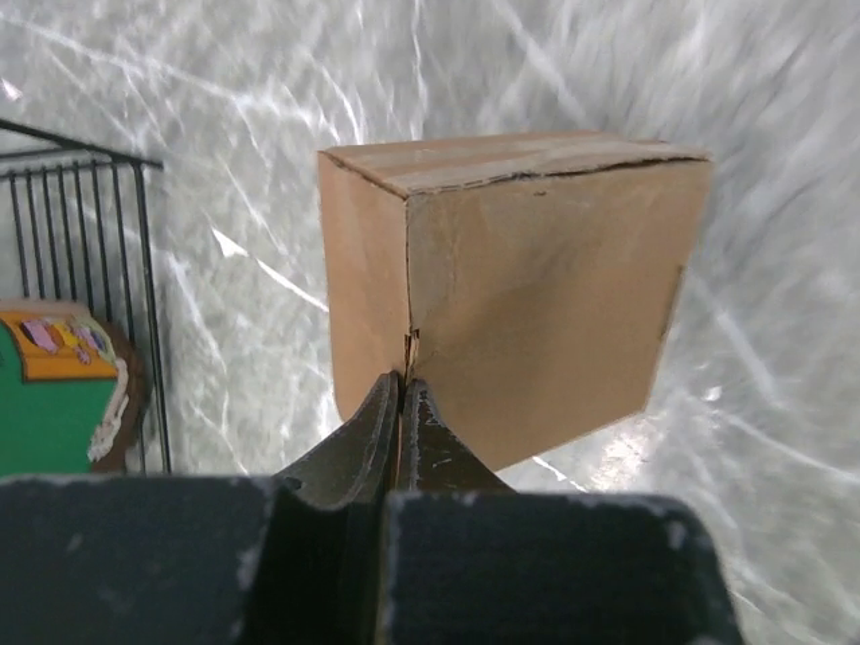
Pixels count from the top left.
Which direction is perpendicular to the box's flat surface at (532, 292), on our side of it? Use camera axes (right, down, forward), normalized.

x=0.48, y=0.43, z=-0.77

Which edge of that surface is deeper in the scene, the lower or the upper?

Lower.

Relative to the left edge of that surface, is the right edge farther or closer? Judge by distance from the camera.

Farther.

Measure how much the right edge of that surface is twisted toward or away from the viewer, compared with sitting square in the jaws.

Away by 29 degrees.

